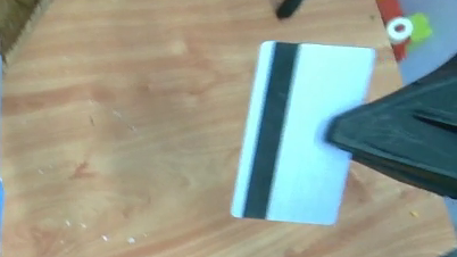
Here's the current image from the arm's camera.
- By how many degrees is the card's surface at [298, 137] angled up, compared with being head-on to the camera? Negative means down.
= 0
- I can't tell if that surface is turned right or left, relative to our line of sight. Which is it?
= Right.
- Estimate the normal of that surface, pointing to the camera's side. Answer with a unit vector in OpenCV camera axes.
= x=0.39, y=-0.03, z=-0.92
